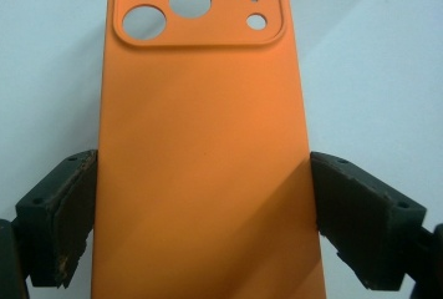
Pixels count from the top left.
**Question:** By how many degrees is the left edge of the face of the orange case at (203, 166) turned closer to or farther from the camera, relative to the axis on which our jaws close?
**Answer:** 0°

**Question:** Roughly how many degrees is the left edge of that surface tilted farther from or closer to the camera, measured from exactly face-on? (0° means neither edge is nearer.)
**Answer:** 5° closer

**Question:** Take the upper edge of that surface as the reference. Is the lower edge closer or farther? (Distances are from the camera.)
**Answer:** Closer

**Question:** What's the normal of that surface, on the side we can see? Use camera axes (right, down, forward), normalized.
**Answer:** [0.16, -0.21, -0.97]

